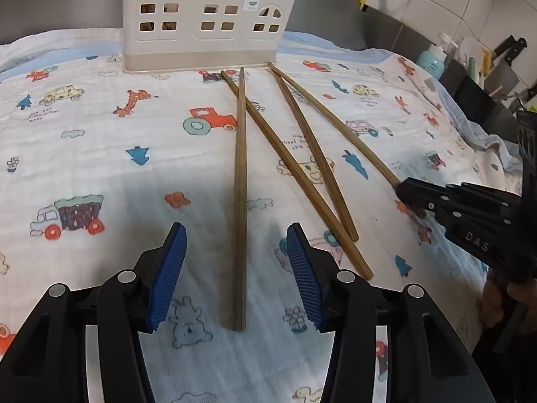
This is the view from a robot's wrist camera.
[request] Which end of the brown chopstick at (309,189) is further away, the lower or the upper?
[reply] The upper end
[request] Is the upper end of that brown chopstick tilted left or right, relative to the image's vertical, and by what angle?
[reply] 35° left
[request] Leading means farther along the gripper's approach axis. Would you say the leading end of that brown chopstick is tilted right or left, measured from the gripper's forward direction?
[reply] Left
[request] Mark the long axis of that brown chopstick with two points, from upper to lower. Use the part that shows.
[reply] (243,100) and (369,279)
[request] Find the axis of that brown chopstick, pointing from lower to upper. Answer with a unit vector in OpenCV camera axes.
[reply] [-0.48, -0.80, 0.36]
